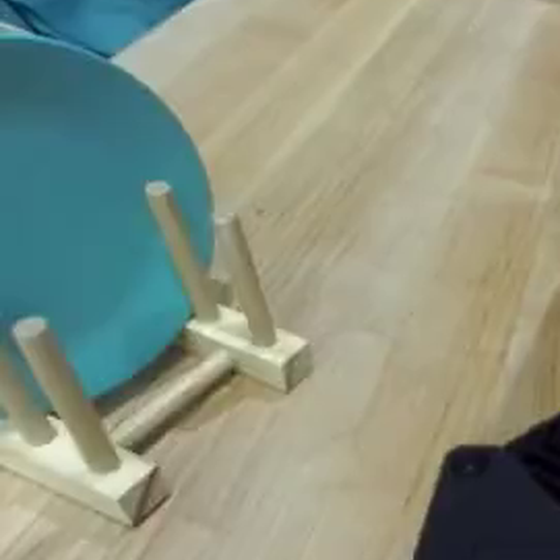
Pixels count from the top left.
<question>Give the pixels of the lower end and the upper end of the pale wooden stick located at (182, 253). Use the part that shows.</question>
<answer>(211, 321) and (152, 182)</answer>
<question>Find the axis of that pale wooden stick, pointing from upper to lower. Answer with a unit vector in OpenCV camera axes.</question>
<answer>x=0.22, y=0.80, z=0.56</answer>
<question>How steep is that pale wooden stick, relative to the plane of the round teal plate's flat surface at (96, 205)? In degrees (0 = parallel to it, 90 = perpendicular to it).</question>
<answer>4 degrees</answer>
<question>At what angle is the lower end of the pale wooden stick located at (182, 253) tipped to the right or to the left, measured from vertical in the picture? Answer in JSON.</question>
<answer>{"direction": "right", "degrees": 23}</answer>
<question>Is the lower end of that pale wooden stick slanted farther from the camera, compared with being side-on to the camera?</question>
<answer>Yes</answer>
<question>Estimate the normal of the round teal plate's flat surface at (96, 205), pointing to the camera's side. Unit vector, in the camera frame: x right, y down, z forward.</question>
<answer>x=0.65, y=0.25, z=-0.72</answer>
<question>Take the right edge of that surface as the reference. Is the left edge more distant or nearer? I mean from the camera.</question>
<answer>Nearer</answer>
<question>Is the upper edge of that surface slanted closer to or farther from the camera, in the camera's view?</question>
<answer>Closer</answer>
